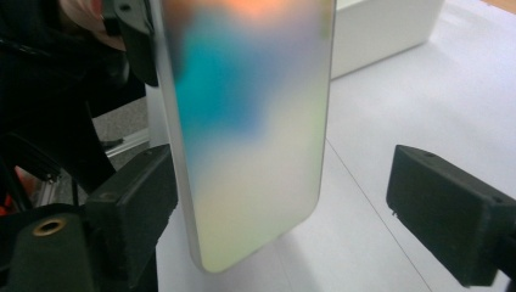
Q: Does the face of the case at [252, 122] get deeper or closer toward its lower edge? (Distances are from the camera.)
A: deeper
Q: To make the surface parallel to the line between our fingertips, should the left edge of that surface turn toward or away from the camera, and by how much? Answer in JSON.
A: {"turn": "away", "degrees": 34}
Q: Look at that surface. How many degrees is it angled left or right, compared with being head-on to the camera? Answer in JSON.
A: {"direction": "right", "degrees": 34}
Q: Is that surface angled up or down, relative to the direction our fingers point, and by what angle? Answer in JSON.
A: {"direction": "down", "degrees": 3}
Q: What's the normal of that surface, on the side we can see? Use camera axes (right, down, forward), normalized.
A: x=0.57, y=0.30, z=-0.77
